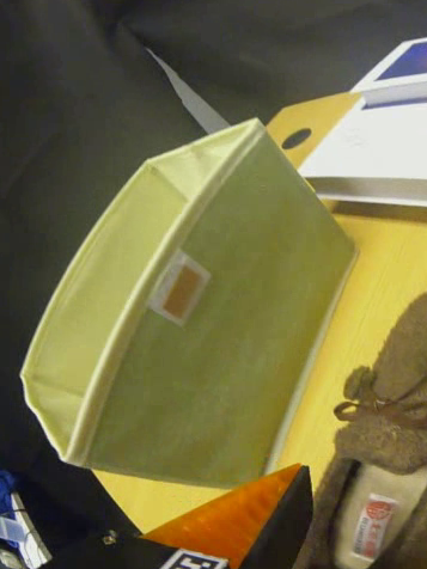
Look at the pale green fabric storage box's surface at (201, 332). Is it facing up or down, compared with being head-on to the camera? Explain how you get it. Normal (right, down, forward): [0.59, 0.10, -0.80]
Result: down
